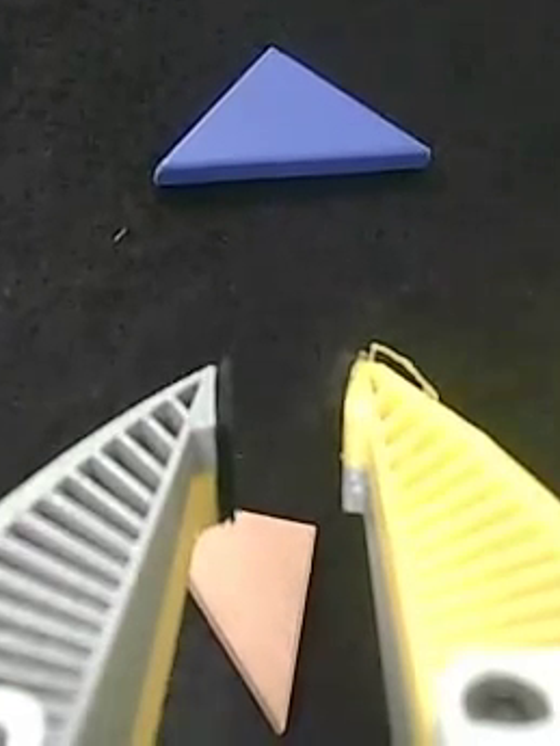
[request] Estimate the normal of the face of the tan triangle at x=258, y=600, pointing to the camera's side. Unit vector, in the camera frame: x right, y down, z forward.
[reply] [0.08, -0.35, -0.93]
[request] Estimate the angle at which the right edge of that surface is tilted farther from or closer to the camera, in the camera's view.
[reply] 3 degrees farther from the camera
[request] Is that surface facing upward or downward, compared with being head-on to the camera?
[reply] Upward
